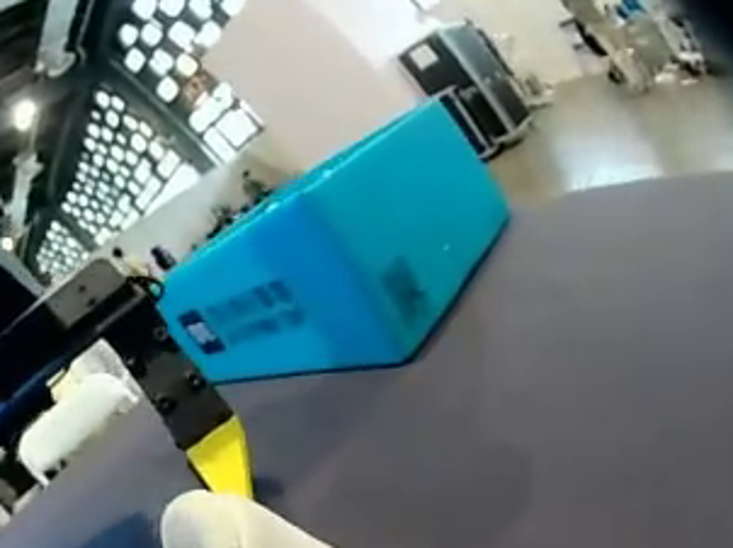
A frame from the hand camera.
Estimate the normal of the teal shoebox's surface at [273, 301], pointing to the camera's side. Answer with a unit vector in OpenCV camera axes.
[-0.50, 0.49, -0.71]
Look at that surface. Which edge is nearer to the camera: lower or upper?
upper
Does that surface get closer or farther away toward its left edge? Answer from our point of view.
farther away
